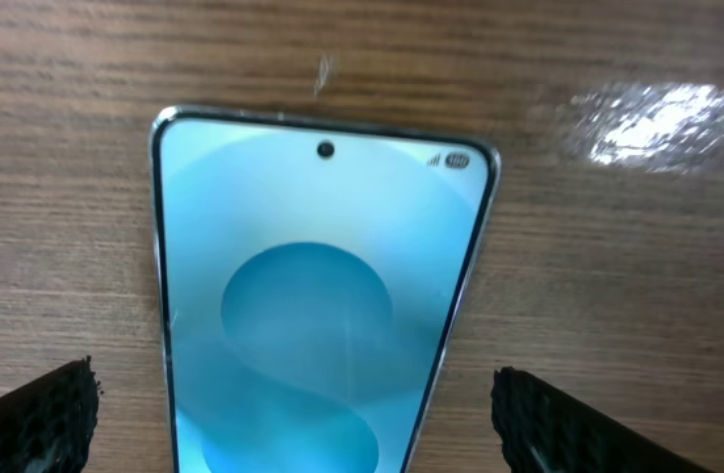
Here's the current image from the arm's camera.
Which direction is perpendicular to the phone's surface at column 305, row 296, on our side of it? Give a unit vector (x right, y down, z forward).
x=0.12, y=0.42, z=-0.90

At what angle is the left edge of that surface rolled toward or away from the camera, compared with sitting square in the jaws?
0°

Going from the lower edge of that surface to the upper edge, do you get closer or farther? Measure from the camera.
Closer

